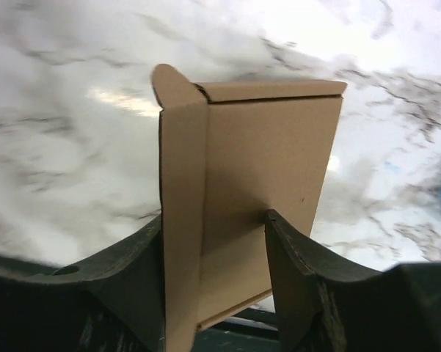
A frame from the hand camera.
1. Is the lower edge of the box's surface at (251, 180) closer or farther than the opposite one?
Farther
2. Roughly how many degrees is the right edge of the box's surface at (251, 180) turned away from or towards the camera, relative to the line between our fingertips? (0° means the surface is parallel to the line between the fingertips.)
33 degrees away from the camera
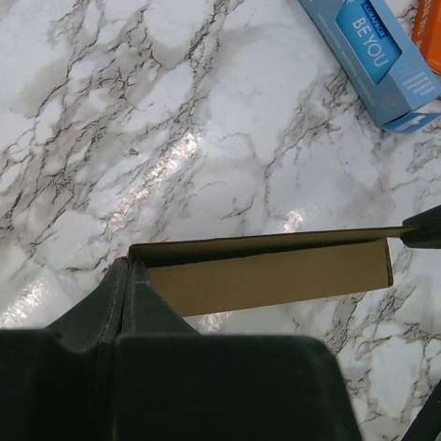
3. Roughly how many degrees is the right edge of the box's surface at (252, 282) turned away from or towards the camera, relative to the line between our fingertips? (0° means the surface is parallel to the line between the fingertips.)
14 degrees away from the camera
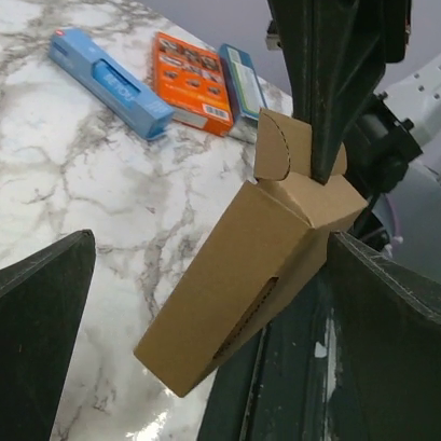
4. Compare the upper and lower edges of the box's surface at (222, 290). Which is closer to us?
The upper edge
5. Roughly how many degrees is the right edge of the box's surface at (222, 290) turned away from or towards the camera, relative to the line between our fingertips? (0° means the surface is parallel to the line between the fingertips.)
21 degrees towards the camera
